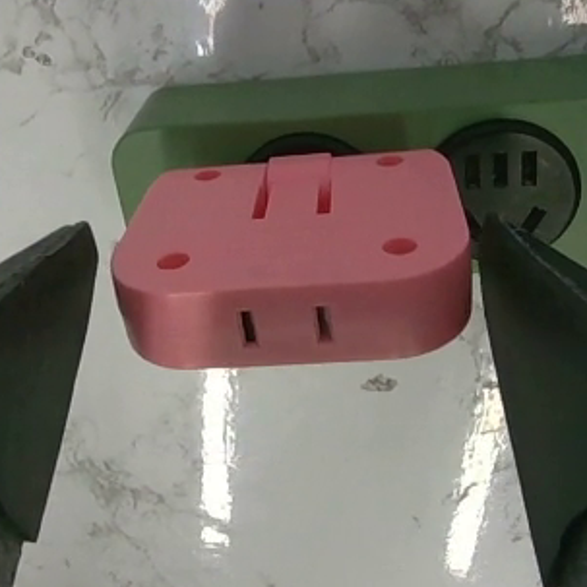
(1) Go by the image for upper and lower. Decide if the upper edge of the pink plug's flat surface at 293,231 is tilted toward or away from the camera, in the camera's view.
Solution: away
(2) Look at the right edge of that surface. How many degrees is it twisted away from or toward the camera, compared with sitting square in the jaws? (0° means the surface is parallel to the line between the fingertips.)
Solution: toward by 6 degrees
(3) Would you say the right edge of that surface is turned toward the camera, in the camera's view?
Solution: yes
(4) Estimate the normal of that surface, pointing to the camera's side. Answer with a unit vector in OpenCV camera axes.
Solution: x=-0.12, y=-0.82, z=-0.56
